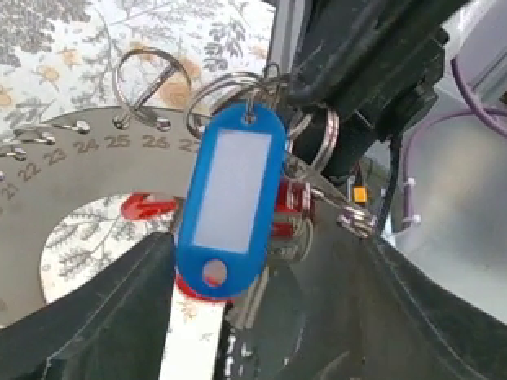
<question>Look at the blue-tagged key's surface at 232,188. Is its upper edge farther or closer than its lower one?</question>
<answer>Farther.</answer>
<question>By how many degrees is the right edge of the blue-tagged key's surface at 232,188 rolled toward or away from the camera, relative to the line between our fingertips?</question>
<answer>7 degrees toward.</answer>
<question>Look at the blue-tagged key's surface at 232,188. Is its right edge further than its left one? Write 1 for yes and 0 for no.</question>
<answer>0</answer>
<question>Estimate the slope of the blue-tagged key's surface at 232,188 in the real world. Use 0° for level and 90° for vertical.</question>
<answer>47 degrees.</answer>
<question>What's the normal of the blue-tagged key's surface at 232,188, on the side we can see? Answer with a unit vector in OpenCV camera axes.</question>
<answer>x=-0.16, y=-0.26, z=-0.95</answer>
